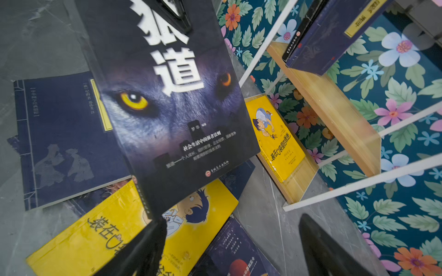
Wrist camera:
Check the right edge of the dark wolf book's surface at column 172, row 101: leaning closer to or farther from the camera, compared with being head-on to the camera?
Farther
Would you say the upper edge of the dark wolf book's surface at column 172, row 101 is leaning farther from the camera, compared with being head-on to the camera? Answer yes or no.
Yes
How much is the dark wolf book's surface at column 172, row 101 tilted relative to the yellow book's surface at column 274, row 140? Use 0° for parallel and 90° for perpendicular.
22°
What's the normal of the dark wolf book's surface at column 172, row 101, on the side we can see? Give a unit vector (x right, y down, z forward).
(0.53, -0.11, -0.84)
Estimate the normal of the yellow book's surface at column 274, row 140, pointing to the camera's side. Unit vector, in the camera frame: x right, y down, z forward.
(0.43, -0.46, -0.78)
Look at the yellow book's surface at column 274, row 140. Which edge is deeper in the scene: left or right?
Right
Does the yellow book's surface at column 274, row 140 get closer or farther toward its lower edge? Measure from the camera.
Closer
